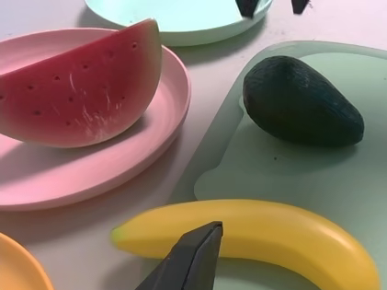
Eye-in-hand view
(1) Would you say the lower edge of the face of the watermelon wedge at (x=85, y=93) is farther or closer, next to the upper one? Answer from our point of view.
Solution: Farther.
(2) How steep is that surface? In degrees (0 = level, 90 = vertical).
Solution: 79 degrees.
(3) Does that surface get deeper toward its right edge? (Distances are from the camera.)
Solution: Yep.
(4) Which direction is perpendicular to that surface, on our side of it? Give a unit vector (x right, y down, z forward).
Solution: [0.39, 0.38, -0.84]
